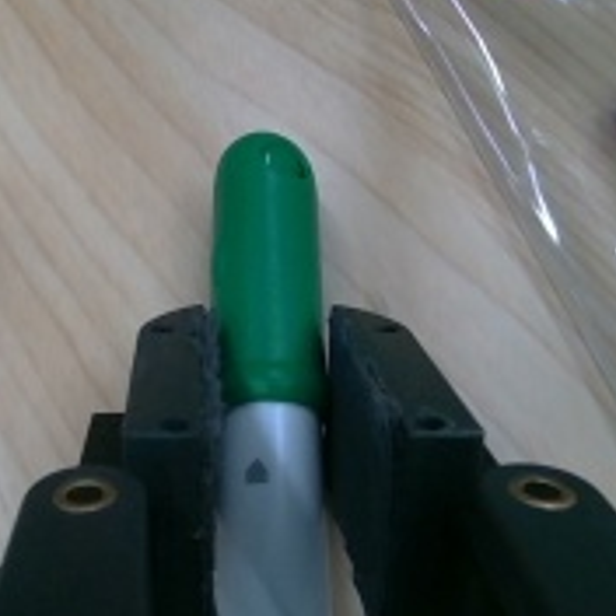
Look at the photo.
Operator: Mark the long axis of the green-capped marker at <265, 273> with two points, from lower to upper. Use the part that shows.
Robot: <274, 409> and <255, 134>
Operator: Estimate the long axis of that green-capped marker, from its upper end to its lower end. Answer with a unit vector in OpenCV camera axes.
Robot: (0.08, 0.87, -0.48)
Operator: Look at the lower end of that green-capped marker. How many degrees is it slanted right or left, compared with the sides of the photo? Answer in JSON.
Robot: {"direction": "right", "degrees": 4}
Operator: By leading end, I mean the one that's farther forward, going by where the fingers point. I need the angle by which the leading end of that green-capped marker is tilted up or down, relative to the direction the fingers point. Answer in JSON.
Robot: {"direction": "up", "degrees": 44}
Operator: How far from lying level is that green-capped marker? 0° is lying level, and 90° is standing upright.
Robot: 1°.
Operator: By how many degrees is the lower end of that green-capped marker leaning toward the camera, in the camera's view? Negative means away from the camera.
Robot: 33
